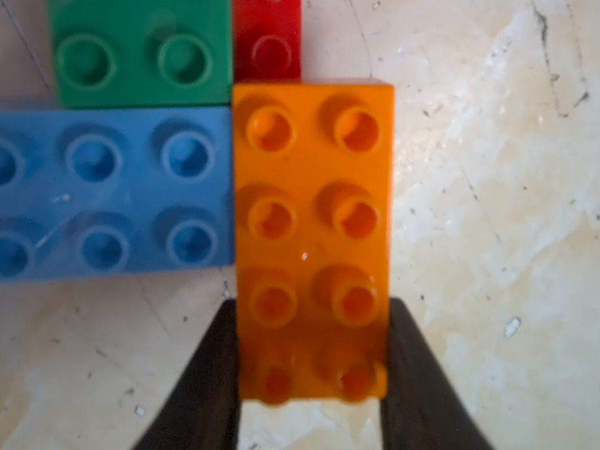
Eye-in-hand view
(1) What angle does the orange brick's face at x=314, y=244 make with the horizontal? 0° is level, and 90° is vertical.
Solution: 6°
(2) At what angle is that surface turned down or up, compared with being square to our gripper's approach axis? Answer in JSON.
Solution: {"direction": "up", "degrees": 20}
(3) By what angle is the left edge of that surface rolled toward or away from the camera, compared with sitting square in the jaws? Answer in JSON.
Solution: {"direction": "toward", "degrees": 5}
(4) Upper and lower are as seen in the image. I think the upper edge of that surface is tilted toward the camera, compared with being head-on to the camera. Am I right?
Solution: Yes
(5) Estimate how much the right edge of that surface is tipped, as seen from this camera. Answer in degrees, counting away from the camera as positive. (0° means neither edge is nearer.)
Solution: 6
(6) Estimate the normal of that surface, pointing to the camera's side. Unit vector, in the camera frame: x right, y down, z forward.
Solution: [0.06, 0.39, -0.92]
